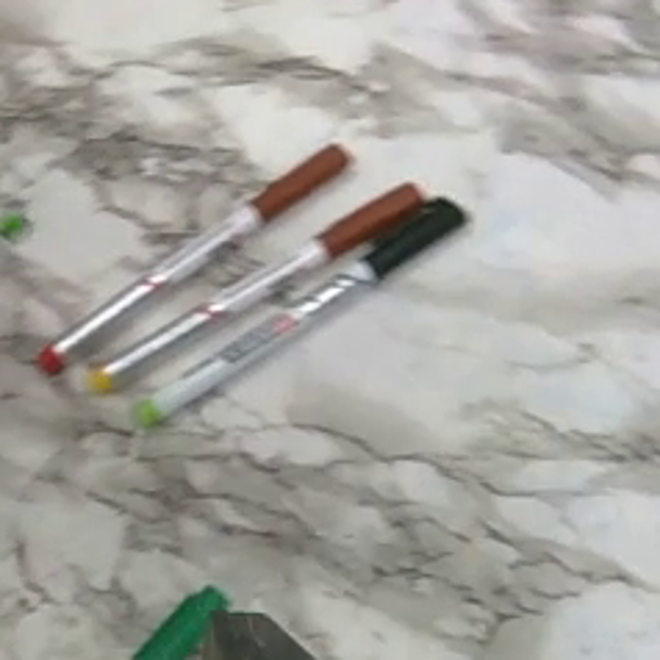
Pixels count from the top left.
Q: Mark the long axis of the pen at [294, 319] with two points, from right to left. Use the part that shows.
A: [462, 207] and [137, 423]
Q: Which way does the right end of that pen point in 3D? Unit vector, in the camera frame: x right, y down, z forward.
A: [0.81, -0.54, 0.21]
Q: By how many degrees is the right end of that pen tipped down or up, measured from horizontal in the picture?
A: 34° up
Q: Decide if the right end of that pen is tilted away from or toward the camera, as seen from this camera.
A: away
